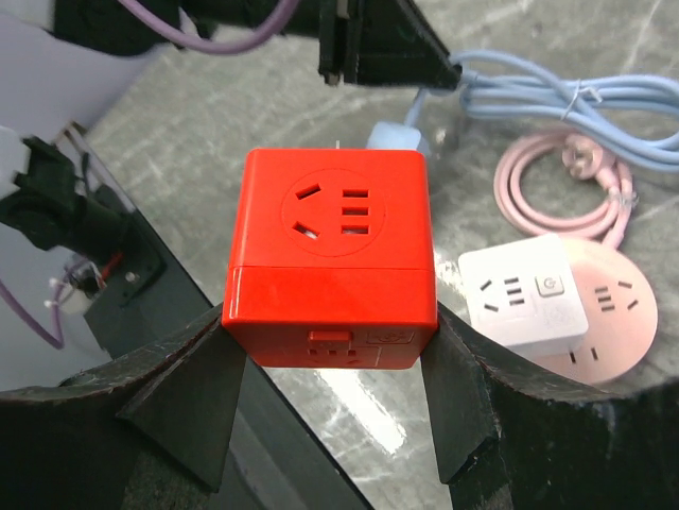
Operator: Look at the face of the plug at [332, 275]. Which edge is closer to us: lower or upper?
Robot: lower
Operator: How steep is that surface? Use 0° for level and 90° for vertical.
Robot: 23°
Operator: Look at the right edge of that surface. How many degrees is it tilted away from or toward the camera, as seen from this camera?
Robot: 1° toward
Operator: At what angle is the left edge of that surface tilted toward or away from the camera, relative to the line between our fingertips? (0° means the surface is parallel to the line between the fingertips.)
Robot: 1° toward
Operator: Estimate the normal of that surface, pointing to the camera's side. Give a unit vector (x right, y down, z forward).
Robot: (0.00, -0.42, -0.91)
